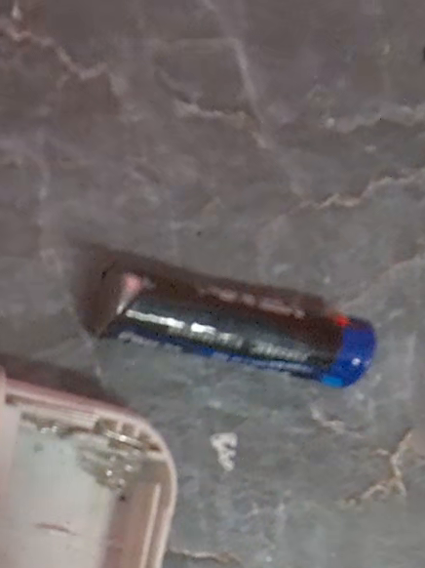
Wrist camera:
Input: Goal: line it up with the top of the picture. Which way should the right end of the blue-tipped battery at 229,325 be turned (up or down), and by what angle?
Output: Turn it 13° up.
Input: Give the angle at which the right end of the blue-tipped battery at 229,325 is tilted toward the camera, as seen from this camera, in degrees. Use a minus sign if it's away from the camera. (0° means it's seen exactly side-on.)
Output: -31
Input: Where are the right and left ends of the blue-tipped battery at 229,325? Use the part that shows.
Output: 371,359 and 100,295
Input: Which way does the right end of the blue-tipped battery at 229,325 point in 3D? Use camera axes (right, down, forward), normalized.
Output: x=0.85, y=0.25, z=0.46
